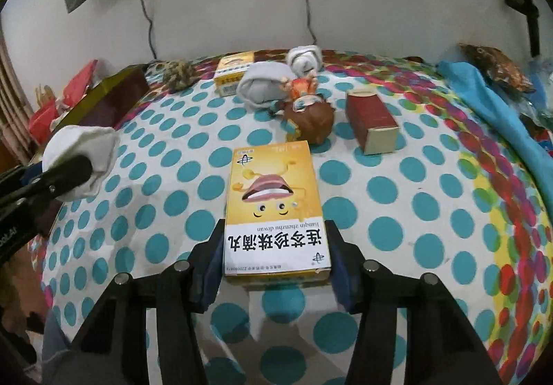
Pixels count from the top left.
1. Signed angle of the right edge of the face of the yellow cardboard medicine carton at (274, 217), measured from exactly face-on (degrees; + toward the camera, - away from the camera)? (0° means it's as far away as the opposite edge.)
7
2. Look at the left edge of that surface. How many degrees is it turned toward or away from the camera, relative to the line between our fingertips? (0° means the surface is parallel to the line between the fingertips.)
7° away.
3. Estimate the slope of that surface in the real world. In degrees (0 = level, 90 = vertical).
2°.
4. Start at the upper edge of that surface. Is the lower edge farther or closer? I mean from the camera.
Closer.
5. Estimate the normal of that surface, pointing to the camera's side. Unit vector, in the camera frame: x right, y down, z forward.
x=-0.11, y=-0.55, z=-0.83
